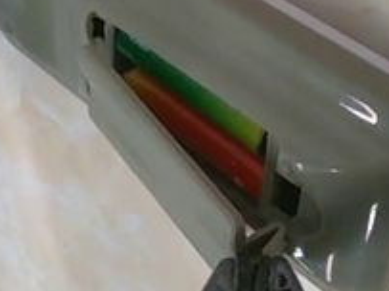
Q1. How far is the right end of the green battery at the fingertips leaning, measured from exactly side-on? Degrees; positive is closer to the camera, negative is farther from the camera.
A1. 37

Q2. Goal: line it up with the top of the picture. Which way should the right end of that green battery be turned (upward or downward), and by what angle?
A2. turn it 36 deg up

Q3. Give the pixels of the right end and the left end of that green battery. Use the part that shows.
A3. column 264, row 144 and column 113, row 35

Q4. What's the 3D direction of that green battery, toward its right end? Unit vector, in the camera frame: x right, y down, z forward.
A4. (0.65, 0.50, -0.57)

